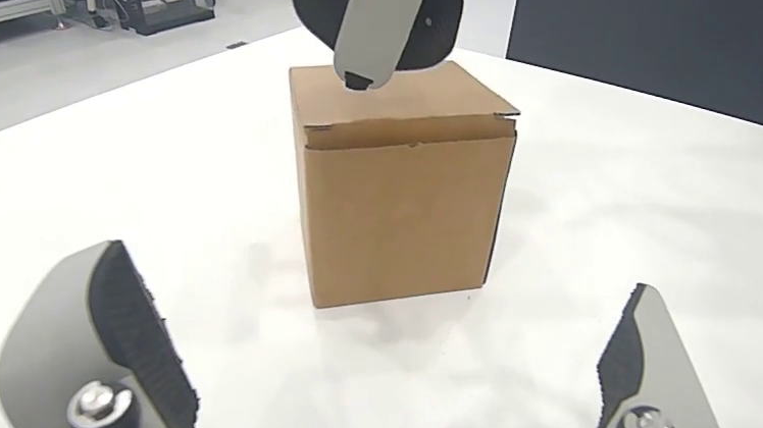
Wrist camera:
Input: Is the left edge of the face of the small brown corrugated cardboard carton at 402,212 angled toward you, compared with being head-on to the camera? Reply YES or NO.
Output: YES
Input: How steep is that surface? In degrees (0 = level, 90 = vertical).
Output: 89 degrees
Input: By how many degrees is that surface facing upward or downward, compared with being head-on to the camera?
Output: 34 degrees downward
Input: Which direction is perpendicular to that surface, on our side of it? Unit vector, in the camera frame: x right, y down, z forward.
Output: (0.22, 0.55, -0.81)
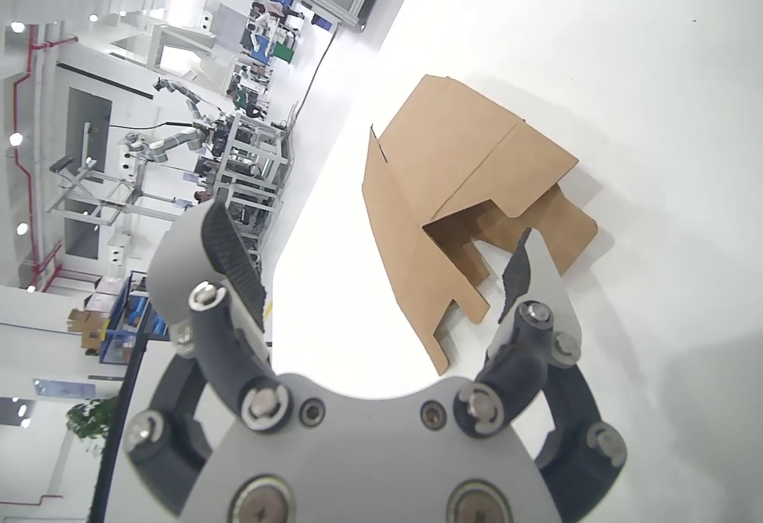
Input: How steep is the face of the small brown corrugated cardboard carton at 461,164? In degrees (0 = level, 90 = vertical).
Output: 6 degrees
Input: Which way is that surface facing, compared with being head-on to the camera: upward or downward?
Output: upward
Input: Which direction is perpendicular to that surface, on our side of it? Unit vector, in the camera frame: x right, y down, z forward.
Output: (-0.75, -0.24, -0.61)
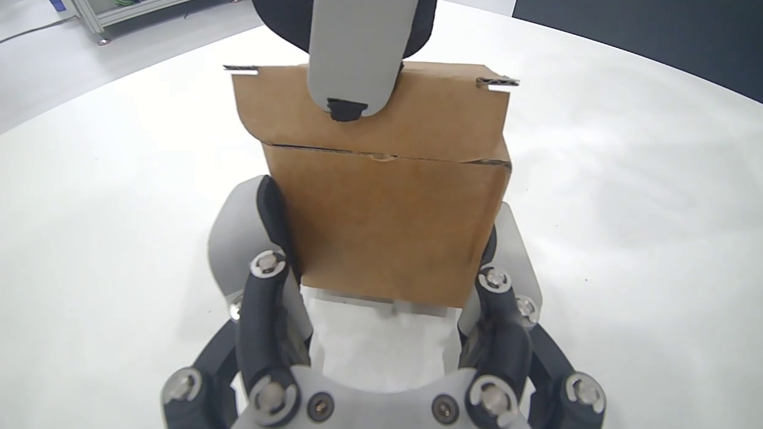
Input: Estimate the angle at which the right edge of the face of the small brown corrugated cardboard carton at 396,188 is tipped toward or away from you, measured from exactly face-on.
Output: 7 degrees toward me
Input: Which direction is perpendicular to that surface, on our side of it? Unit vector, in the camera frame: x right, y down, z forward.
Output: (-0.15, 0.59, -0.79)
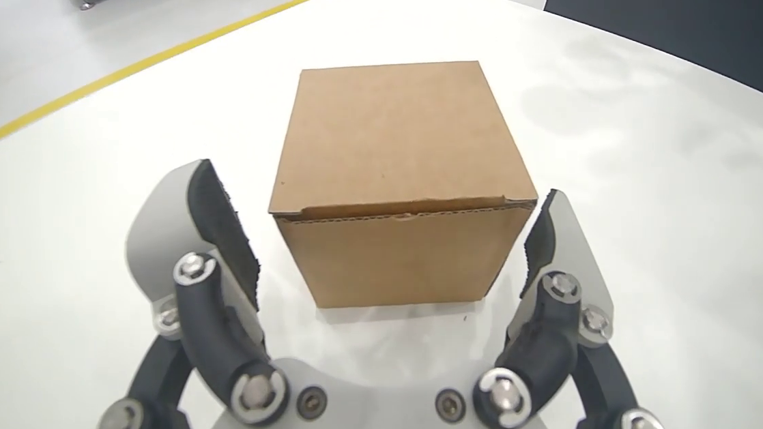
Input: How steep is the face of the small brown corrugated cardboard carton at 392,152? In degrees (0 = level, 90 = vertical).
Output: 0 degrees
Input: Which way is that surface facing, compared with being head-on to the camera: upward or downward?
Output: upward
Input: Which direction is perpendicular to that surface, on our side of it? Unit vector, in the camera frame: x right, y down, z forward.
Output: (-0.04, -0.55, -0.83)
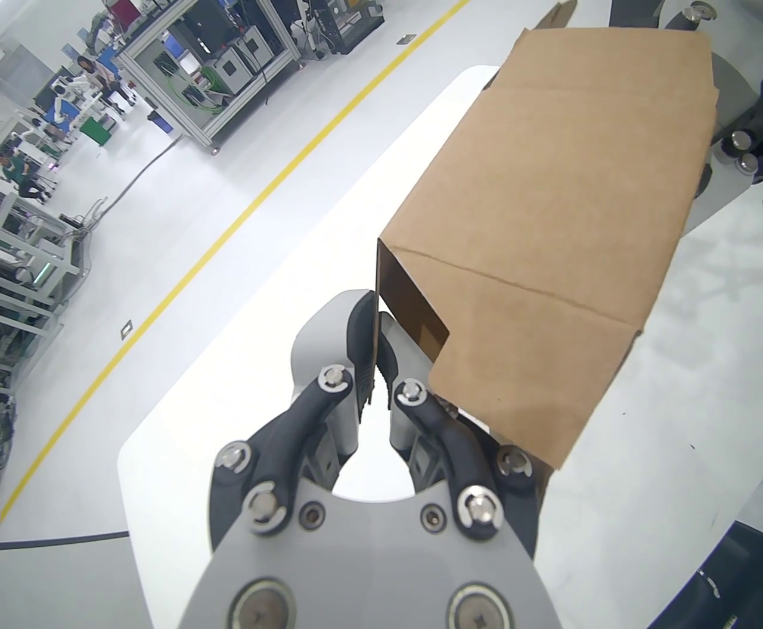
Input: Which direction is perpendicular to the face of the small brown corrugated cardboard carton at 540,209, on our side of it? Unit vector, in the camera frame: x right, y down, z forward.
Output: (-0.32, -0.38, -0.87)
